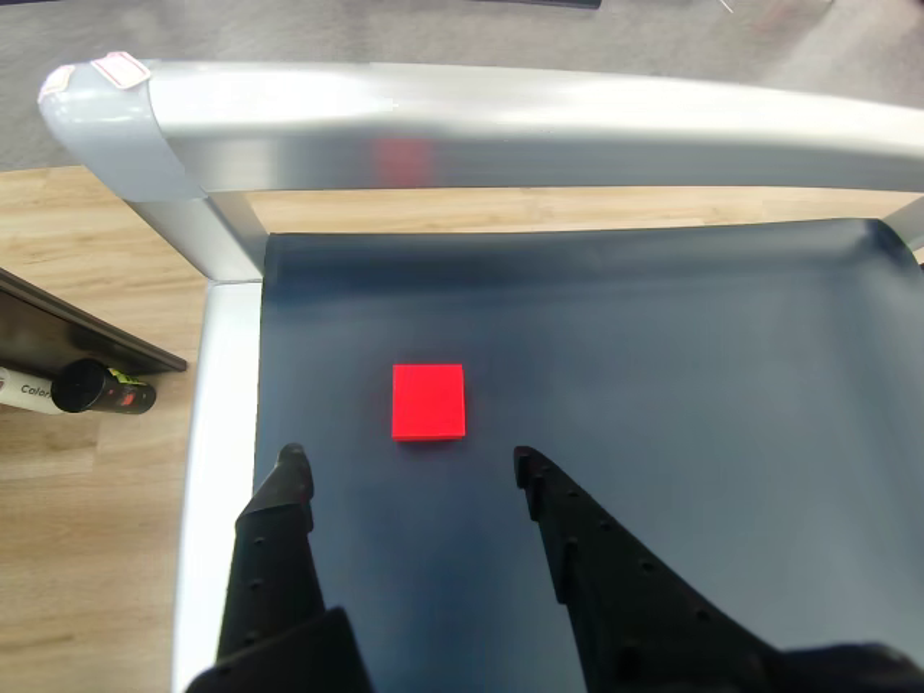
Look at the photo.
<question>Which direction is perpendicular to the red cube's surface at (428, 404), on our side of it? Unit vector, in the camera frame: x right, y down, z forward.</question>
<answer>[0.14, -0.29, -0.95]</answer>
